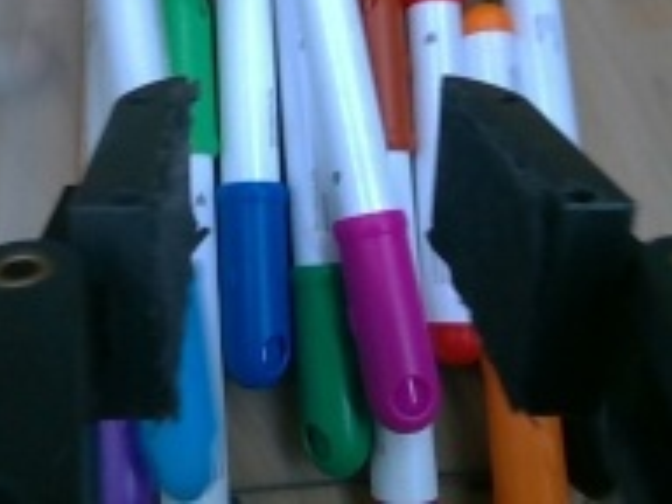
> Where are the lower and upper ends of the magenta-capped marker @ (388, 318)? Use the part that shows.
(408, 431) and (369, 214)
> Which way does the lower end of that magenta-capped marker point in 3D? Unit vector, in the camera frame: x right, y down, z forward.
x=0.16, y=0.99, z=-0.03
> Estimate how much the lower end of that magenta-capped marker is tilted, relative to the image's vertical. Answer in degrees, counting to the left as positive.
-10
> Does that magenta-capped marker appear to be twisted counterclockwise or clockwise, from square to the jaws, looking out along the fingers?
Counterclockwise.
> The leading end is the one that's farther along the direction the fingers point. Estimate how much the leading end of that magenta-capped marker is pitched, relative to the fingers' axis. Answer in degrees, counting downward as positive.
-57
